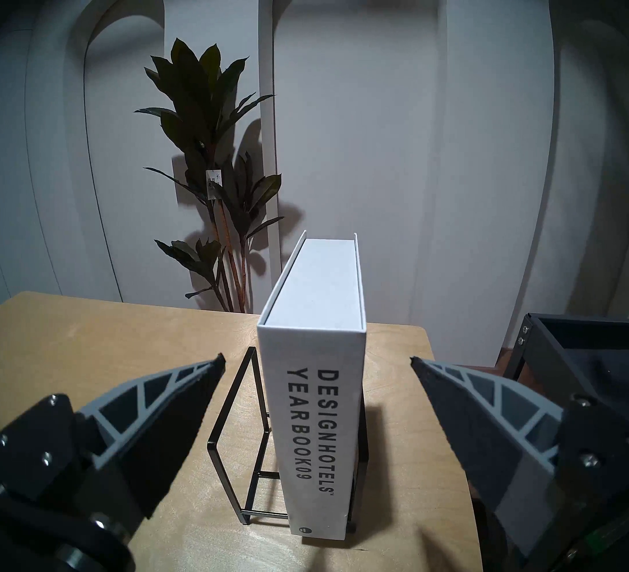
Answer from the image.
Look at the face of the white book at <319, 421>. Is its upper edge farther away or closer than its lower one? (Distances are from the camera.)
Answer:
closer
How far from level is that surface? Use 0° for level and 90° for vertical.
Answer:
89 degrees
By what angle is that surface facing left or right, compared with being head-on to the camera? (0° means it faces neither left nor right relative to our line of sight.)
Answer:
10 degrees left
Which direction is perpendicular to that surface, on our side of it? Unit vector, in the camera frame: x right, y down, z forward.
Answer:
x=-0.12, y=0.41, z=-0.90
